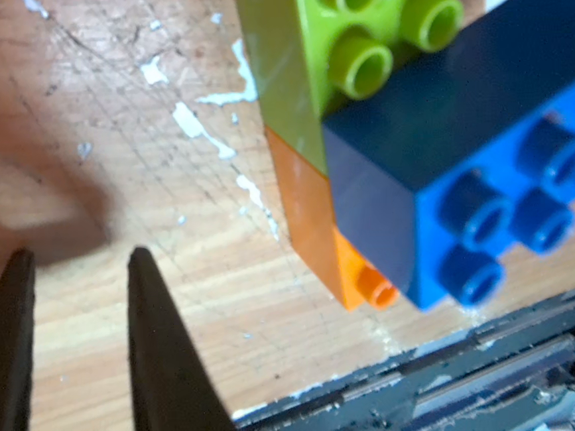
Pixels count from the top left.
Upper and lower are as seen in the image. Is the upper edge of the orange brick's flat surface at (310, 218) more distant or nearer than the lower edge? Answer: nearer
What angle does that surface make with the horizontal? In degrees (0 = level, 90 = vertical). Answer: 89°
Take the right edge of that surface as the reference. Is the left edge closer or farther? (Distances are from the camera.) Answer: farther
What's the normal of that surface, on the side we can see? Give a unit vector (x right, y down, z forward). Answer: [-0.79, 0.52, -0.31]
